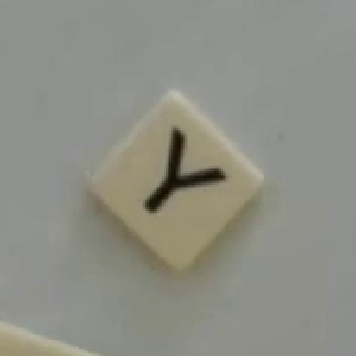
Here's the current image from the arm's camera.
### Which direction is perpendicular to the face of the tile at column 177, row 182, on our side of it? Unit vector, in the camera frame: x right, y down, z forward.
[-0.02, 0.01, -1.00]

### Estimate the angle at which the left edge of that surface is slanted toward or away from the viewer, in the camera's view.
1° away from the viewer

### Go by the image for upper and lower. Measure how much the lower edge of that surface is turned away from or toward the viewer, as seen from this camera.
1° away from the viewer

